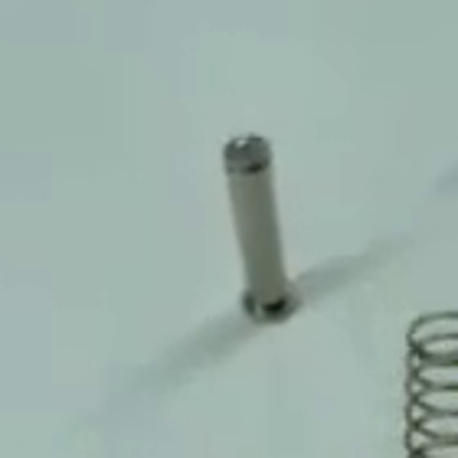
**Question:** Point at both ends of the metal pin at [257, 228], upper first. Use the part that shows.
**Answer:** [243, 135] and [272, 320]

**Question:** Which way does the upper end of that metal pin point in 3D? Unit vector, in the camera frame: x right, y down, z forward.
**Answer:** [-0.14, -0.71, -0.69]

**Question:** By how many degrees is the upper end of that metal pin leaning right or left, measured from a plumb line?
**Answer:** 0°.

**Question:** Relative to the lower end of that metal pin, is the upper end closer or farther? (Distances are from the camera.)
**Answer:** Closer.

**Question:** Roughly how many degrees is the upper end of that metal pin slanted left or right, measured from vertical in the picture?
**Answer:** Left by 9°.

